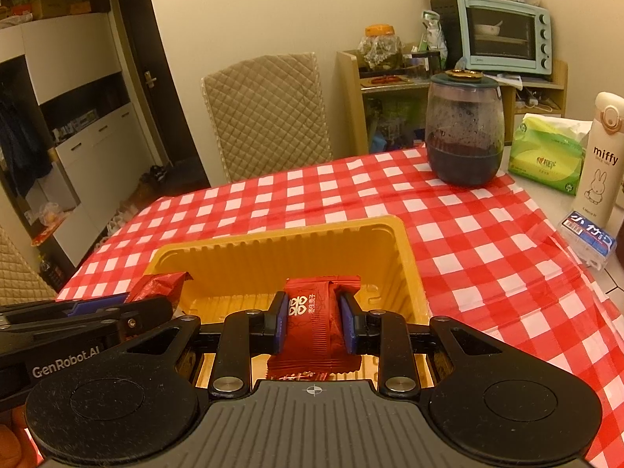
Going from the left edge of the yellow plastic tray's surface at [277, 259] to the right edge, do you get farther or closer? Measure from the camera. Closer
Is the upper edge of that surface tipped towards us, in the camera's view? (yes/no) Yes
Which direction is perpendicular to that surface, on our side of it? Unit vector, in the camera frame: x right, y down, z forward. x=-0.11, y=0.41, z=-0.91
